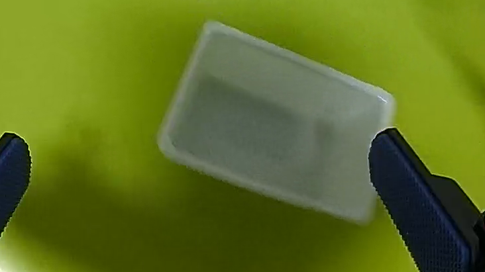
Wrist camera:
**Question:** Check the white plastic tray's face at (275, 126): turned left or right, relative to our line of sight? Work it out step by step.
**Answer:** Normal (right, down, forward): x=0.27, y=-0.17, z=-0.95
Result: right

